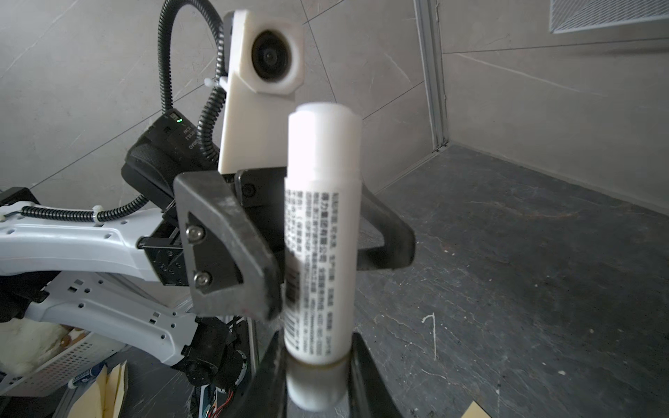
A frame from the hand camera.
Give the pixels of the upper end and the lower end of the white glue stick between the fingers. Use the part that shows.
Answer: (326, 103) and (314, 411)
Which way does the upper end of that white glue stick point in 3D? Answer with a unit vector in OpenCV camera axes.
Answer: x=0.05, y=-0.99, z=-0.14
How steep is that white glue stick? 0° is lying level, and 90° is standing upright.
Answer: 52 degrees
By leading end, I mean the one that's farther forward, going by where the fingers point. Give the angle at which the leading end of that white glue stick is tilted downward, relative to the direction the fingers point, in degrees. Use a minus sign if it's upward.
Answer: -72
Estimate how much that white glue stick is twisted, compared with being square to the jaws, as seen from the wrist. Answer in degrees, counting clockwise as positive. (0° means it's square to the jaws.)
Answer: 2
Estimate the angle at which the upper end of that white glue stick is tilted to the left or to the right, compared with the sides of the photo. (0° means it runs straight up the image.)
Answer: Right by 2 degrees
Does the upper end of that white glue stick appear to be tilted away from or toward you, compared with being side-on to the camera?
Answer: Toward
